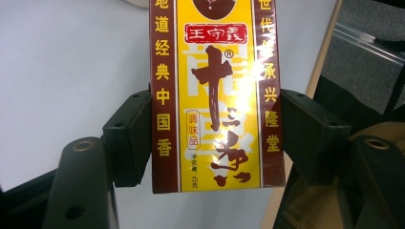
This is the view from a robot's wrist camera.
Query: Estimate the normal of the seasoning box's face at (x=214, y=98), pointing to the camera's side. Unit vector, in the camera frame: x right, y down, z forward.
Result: x=0.09, y=-0.07, z=-0.99
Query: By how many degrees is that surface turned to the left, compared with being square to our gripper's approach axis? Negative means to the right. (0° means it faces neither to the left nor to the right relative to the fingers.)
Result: -5
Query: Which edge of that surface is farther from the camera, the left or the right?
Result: The right edge
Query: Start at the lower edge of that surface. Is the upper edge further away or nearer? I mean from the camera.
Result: Further away
